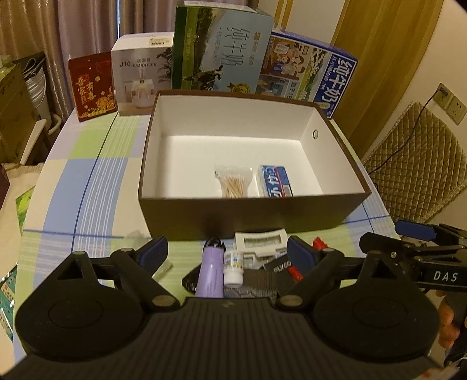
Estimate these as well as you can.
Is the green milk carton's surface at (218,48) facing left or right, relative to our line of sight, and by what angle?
9 degrees right.
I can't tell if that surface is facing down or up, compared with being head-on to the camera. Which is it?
Down.
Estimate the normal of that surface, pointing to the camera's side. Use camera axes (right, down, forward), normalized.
[0.20, 0.83, -0.52]
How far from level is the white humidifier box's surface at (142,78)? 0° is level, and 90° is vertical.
89 degrees.
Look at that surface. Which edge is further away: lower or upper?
Lower.
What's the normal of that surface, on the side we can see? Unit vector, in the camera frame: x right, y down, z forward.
[0.19, 0.82, -0.55]
